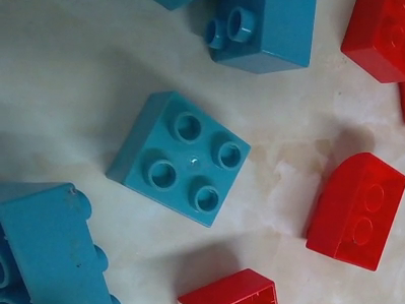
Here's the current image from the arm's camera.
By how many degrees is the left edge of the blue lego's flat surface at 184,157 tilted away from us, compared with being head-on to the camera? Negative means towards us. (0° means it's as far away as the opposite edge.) -22
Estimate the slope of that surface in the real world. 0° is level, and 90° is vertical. 1 degree.
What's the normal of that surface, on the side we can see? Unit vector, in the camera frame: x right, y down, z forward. [0.41, 0.03, -0.91]
